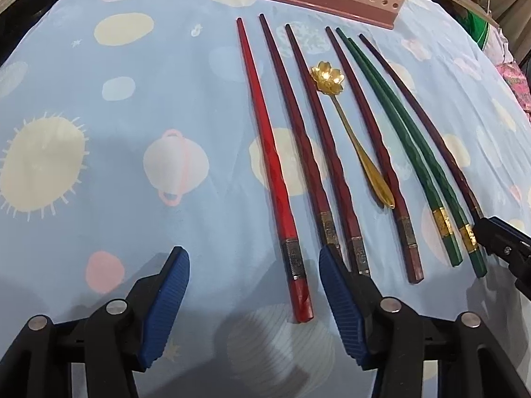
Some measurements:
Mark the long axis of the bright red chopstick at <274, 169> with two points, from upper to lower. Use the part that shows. <238, 18> and <305, 322>
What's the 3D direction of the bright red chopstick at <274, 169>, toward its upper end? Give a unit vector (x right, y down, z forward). (-0.17, -0.90, 0.40)
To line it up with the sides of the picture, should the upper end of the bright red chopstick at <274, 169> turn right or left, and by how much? turn it right by 12°
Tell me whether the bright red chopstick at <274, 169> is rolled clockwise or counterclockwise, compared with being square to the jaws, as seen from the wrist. counterclockwise
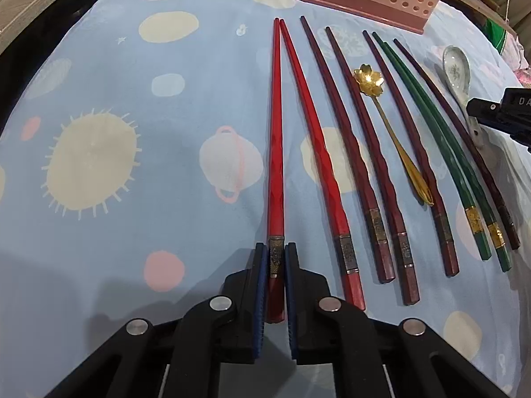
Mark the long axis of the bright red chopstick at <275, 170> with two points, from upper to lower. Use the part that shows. <276, 18> and <275, 322>
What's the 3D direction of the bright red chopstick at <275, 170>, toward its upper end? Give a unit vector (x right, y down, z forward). (0.02, -0.91, 0.42)
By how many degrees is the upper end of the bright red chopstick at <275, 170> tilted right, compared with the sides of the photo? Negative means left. 0
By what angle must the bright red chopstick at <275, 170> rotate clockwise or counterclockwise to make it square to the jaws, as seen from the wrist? 0°
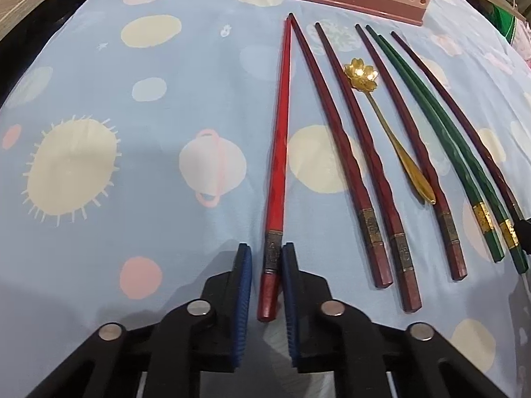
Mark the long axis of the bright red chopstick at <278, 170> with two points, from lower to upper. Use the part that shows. <266, 322> and <287, 18>
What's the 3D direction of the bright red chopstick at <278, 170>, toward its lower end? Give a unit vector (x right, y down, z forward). (-0.08, 0.87, -0.48)
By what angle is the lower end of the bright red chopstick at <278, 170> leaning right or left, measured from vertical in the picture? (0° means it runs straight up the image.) left by 4°
